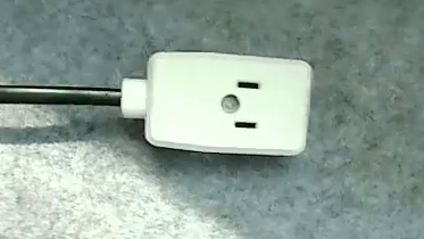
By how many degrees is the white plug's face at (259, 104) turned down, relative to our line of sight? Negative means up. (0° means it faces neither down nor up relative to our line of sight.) 2
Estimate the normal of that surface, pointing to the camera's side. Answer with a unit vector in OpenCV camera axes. [0.05, 0.05, -1.00]
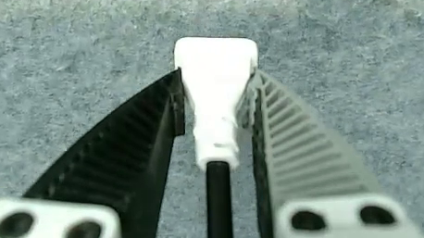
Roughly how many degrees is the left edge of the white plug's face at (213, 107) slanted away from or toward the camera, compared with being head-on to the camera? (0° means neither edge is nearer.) away by 6 deg
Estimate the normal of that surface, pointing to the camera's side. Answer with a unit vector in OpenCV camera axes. [-0.09, -0.53, -0.85]
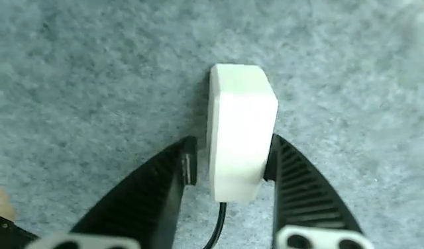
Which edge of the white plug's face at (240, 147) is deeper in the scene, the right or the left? right
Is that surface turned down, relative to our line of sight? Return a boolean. true
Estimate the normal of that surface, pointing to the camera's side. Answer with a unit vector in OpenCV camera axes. [0.08, 0.62, -0.78]
